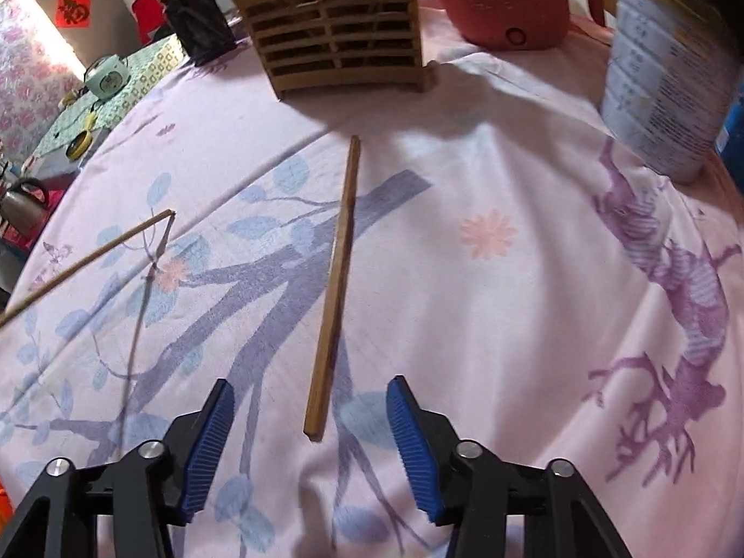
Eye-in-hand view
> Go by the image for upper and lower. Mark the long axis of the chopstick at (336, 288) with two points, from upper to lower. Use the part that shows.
(357, 136) and (312, 441)
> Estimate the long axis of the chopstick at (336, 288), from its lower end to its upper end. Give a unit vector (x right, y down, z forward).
(0.08, -0.88, 0.47)
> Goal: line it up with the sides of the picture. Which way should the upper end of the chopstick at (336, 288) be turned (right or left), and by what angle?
Turn it 8° left.
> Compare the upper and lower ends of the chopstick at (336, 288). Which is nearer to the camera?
Lower.
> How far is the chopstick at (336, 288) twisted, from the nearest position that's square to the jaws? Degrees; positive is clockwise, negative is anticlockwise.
12
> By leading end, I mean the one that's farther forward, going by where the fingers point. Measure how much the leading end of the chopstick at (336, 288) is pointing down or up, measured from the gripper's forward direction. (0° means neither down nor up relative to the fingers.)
52° up.
